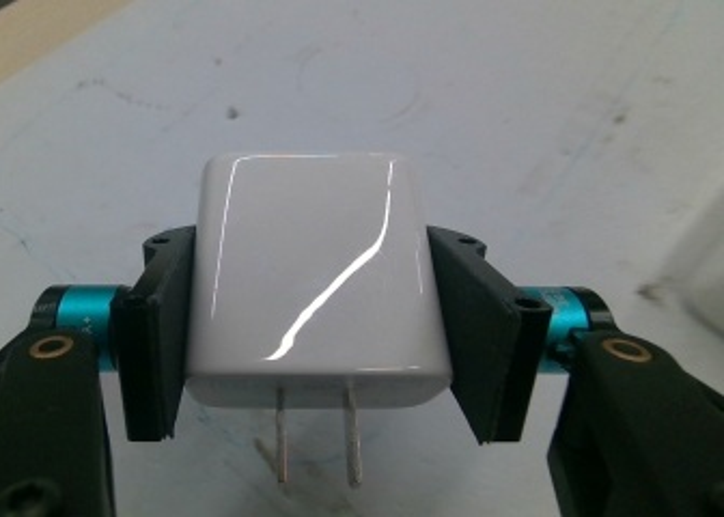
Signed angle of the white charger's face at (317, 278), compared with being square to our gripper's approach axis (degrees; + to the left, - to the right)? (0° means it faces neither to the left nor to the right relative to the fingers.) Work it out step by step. Normal (right, down, forward): (0.15, -0.42, -0.90)
Fingers: (-0.19, -0.30, 0.93)
Result: 3
